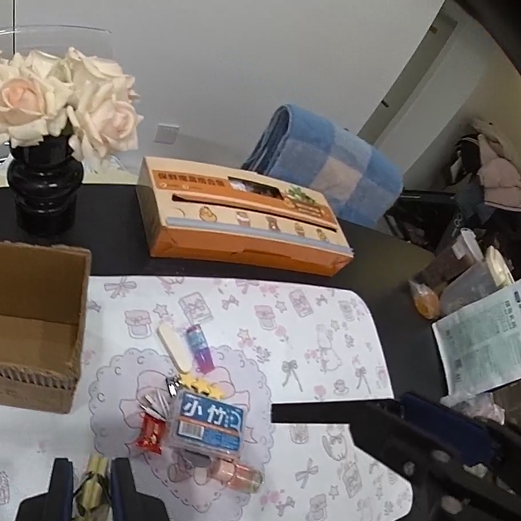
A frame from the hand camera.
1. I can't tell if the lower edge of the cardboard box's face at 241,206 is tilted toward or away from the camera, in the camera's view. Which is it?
Toward.
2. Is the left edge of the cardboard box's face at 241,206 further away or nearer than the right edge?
Nearer.
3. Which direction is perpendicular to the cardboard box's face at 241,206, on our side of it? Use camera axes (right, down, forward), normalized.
[0.50, -0.55, -0.67]
